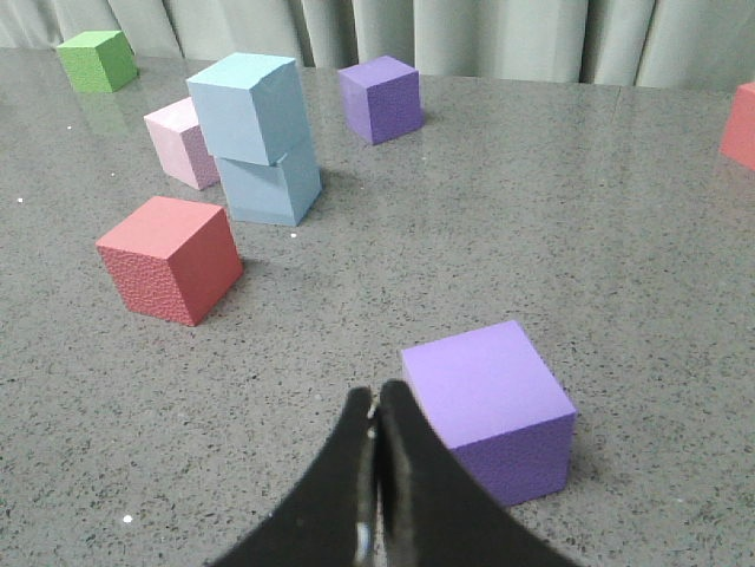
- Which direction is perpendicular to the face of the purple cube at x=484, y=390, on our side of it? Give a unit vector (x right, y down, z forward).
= x=-0.10, y=-0.75, z=-0.65
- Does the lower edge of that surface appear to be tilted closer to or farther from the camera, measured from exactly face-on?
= Closer.
